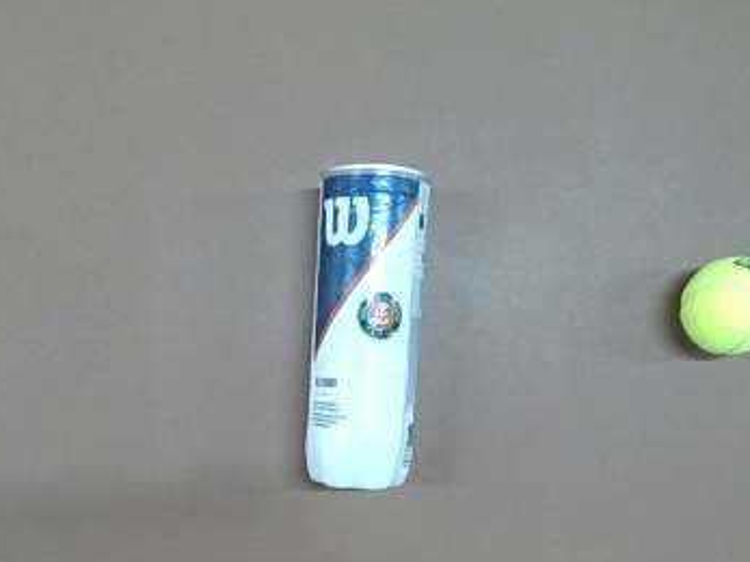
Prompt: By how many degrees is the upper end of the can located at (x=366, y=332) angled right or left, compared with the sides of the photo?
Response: 3 deg right.

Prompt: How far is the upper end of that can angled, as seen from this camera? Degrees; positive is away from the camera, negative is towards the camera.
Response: 1

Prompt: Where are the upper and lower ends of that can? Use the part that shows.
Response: (x=374, y=165) and (x=359, y=489)

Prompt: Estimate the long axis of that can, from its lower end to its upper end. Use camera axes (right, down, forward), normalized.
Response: (0.04, -1.00, 0.08)

